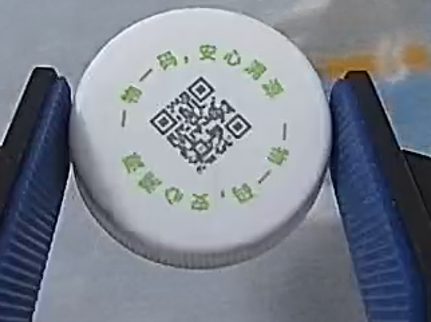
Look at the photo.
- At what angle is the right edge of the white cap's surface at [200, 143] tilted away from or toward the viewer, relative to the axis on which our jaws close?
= away by 1°
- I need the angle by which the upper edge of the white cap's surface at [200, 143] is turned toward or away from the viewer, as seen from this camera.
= away by 13°
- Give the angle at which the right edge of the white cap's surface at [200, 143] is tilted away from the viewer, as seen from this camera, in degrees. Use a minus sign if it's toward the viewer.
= 1
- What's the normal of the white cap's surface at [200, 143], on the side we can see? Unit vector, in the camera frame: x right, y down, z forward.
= (0.03, -0.21, -0.98)
